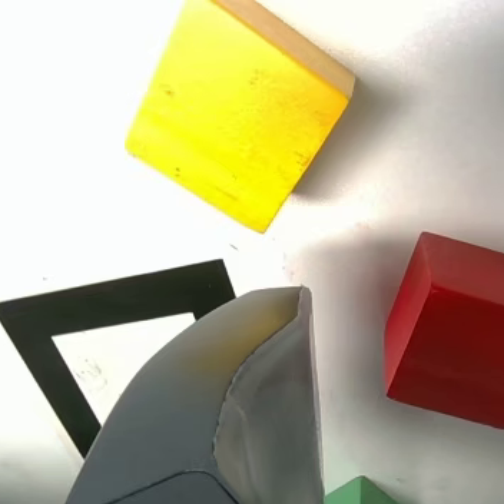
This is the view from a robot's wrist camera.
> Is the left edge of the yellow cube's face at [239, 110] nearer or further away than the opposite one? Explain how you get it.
Normal (right, down, forward): x=-0.19, y=0.39, z=-0.90
Result: Further away.
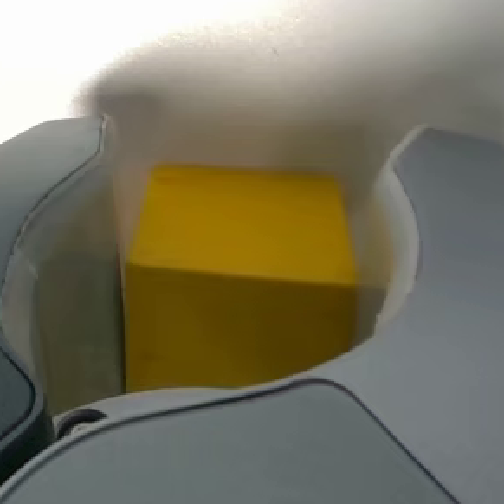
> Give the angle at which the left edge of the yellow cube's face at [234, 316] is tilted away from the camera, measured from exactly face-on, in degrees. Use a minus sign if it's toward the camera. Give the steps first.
Normal (right, down, forward): x=-0.02, y=0.43, z=-0.90
Result: 3
